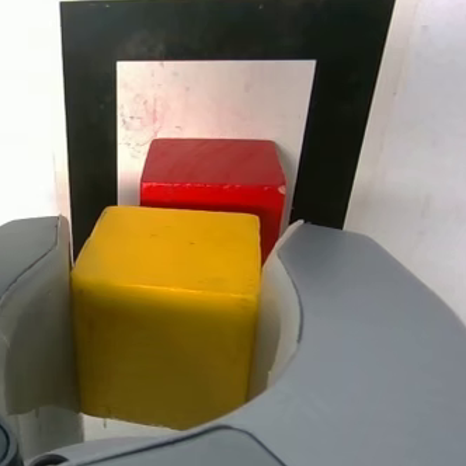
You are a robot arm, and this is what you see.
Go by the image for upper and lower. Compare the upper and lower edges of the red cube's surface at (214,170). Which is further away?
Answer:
Upper.
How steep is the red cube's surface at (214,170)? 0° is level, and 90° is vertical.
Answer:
87°.
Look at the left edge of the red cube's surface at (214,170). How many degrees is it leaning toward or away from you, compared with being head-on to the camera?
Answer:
Toward by 6°.
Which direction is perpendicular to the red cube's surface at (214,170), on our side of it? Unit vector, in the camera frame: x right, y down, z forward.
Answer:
[0.07, -0.86, -0.50]
